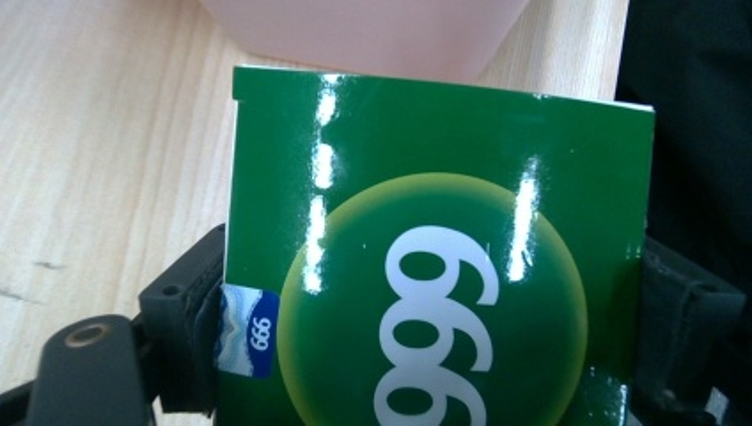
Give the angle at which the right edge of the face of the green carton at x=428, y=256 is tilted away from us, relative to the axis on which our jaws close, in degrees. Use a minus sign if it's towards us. -1
